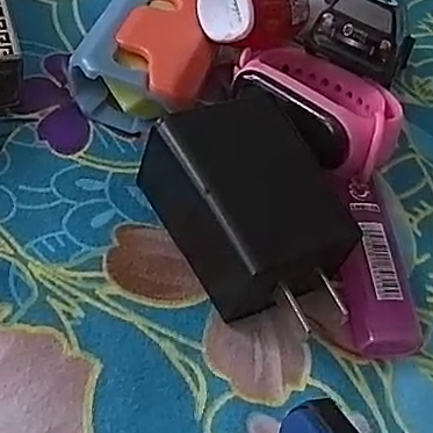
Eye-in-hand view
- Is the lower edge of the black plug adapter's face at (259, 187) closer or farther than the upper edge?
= closer
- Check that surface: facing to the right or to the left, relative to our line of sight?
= right
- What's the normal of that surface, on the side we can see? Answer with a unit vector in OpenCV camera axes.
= (0.27, -0.53, -0.80)
